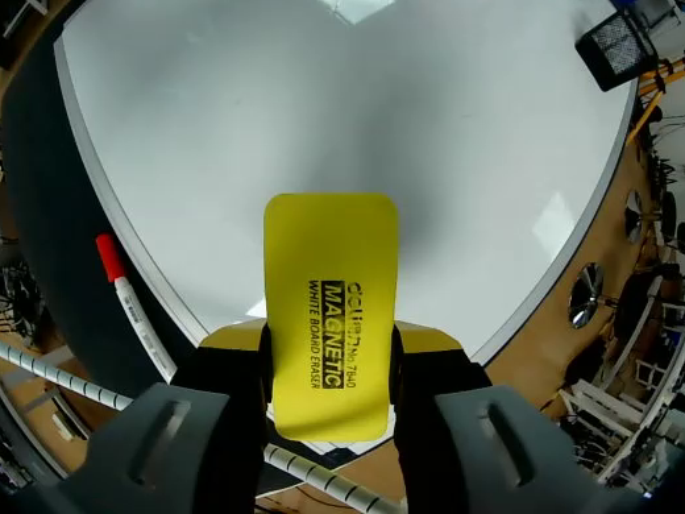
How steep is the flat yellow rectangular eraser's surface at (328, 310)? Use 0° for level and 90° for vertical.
5 degrees
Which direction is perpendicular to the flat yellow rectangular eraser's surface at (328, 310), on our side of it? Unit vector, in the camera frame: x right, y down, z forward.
(0.04, 0.05, -1.00)
